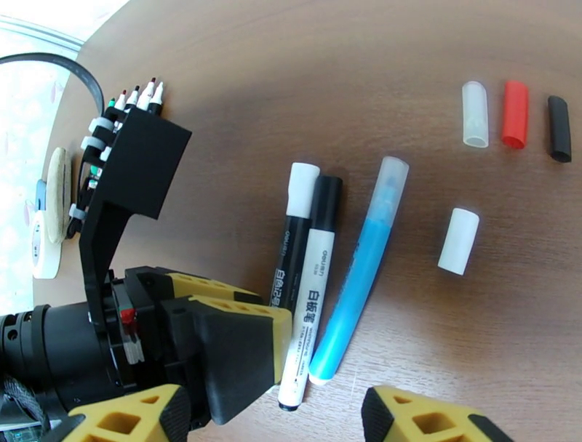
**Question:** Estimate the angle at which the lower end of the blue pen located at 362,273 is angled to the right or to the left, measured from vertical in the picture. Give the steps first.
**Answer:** Ends: lower 316,384; upper 398,158
Result: 20 degrees left

